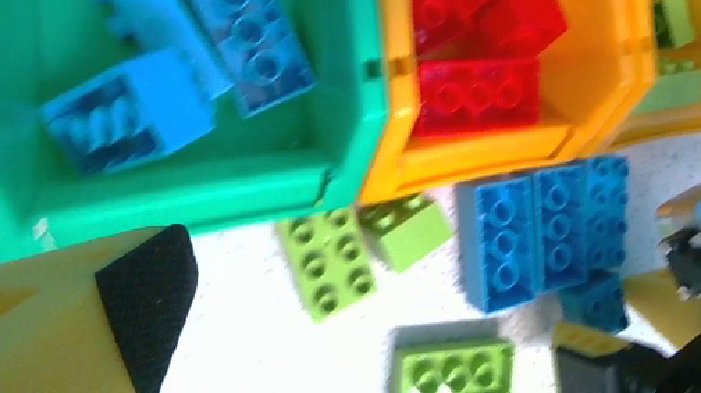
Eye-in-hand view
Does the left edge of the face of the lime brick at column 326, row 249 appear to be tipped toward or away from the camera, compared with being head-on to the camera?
Toward.
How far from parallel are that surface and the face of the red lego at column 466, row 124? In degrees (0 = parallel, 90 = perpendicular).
9°.
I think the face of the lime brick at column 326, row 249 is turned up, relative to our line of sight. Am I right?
No.
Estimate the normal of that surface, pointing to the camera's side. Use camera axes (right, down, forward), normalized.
x=0.27, y=0.17, z=-0.95
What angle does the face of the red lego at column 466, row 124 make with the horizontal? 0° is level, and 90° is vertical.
9°.
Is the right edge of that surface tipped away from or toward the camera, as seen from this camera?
Away.
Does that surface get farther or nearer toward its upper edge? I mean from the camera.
Nearer.
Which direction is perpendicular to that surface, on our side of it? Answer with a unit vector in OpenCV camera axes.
x=0.32, y=0.31, z=-0.89
